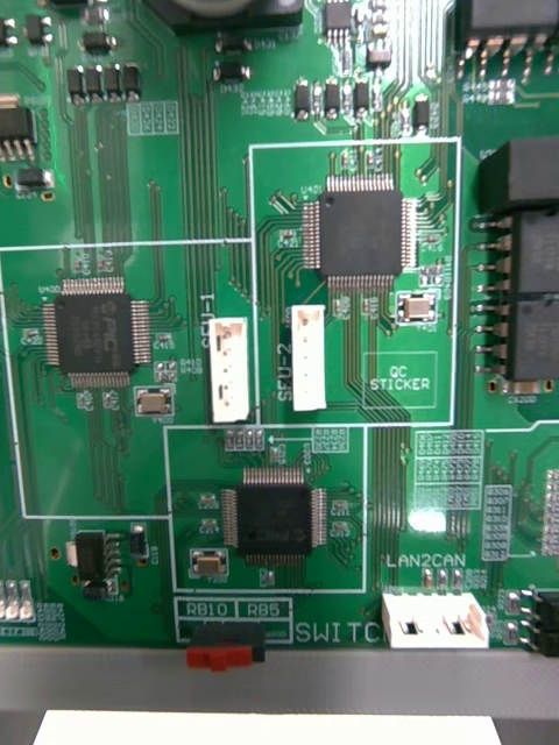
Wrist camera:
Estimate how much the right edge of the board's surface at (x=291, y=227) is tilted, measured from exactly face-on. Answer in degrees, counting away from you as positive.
0
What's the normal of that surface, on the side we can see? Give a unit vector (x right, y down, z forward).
x=-0.03, y=0.13, z=-0.99
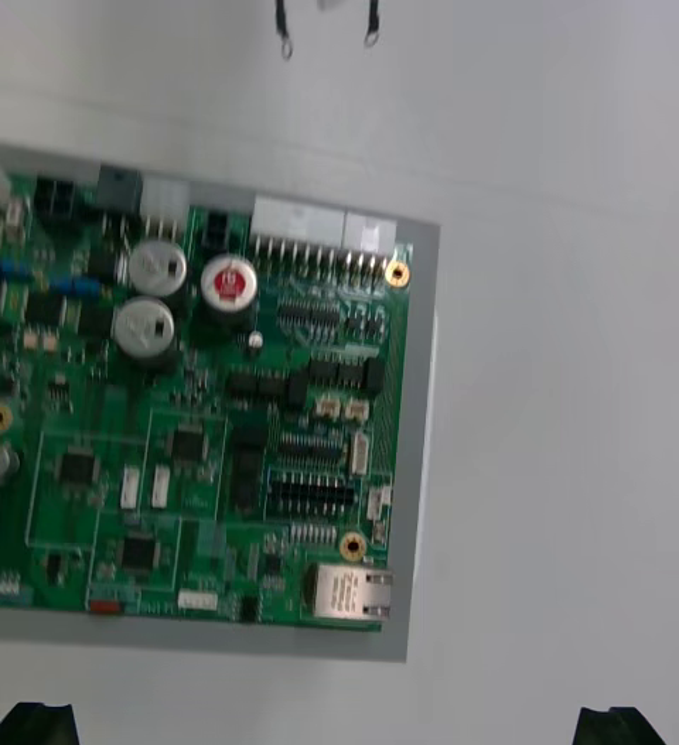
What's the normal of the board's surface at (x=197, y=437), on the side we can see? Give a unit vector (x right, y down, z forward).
x=0.17, y=-0.20, z=-0.96
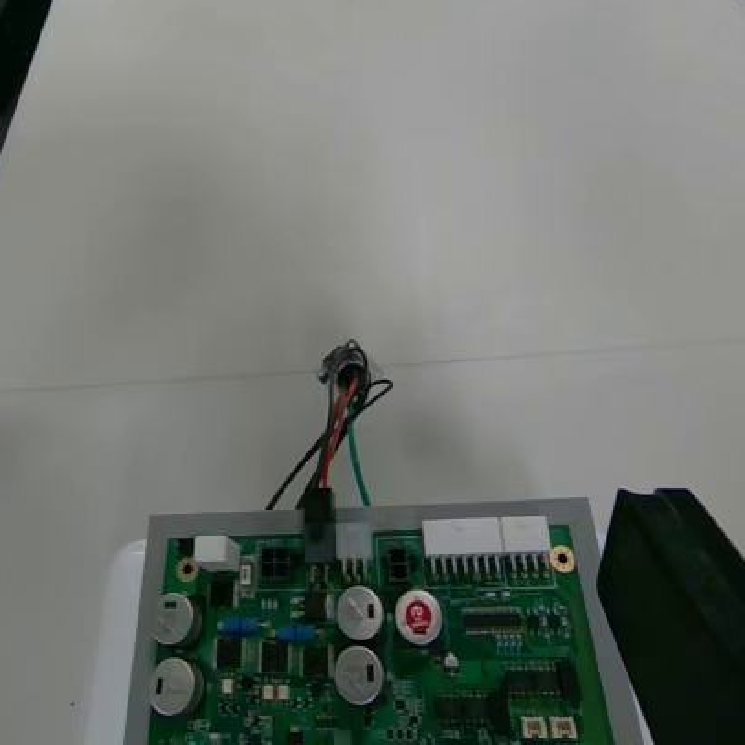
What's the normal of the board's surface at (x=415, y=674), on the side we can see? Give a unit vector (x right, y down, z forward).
x=-0.12, y=-0.32, z=-0.94
